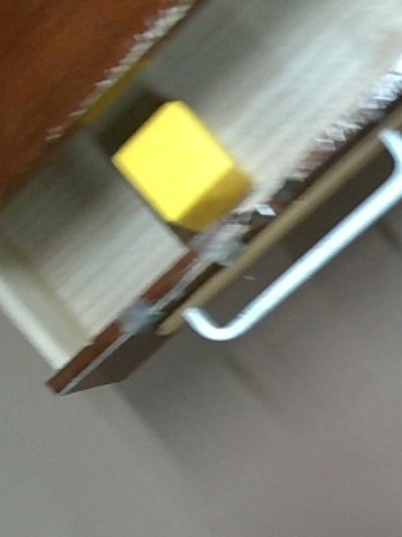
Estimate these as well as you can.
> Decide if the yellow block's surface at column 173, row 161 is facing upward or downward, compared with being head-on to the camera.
up
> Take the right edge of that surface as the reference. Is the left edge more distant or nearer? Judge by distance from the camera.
more distant
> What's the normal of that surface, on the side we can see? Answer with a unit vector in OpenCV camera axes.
x=-0.33, y=-0.09, z=-0.94
